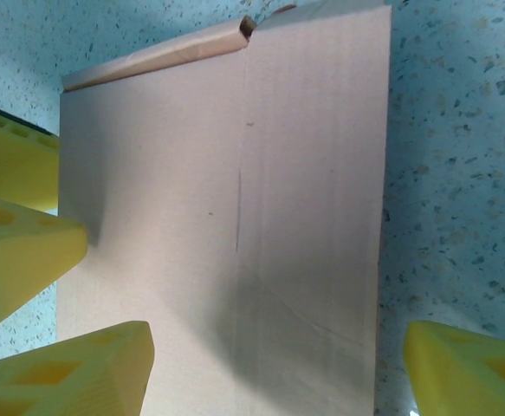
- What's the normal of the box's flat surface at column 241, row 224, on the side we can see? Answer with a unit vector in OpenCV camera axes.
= x=-0.55, y=0.00, z=-0.83
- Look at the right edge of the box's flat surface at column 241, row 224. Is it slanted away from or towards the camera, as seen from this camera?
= Towards.
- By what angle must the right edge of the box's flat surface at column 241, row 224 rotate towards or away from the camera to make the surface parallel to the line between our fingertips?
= Turn it away from the camera by 29°.
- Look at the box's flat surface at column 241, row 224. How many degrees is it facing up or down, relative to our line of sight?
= Down by 3°.
